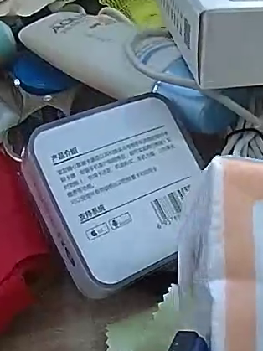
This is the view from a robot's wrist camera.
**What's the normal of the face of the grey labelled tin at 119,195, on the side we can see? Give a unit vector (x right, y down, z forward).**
(0.32, -0.37, -0.87)

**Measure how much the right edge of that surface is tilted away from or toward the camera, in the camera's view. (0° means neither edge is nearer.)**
19° away

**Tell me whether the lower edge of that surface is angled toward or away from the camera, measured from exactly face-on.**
Toward

